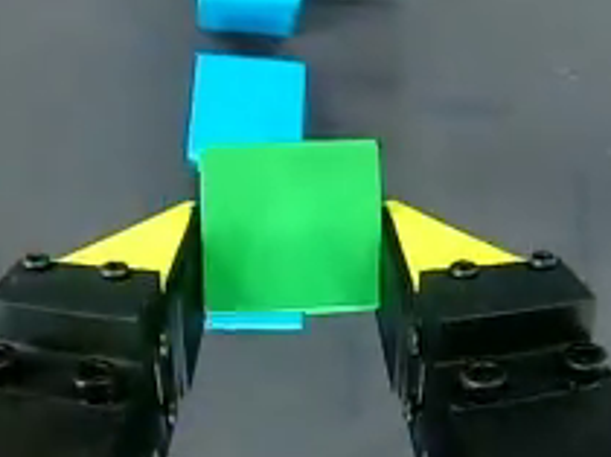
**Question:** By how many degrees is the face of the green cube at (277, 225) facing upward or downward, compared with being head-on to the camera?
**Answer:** up by 11 deg

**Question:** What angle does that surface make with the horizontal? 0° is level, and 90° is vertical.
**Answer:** 11 deg

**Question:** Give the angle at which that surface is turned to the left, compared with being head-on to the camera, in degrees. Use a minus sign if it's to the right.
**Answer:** 3

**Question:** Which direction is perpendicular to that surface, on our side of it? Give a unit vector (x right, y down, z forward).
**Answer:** [0.00, -0.18, -0.98]

